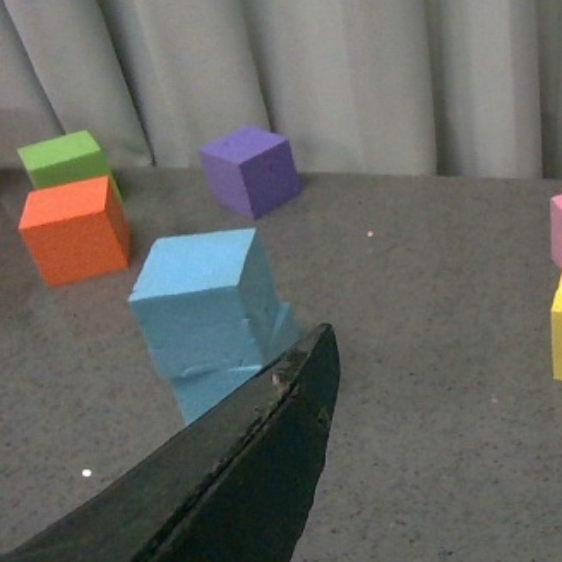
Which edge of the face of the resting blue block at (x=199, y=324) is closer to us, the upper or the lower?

upper

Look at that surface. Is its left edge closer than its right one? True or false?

false

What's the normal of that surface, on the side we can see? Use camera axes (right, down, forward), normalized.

(-0.17, 0.59, -0.79)

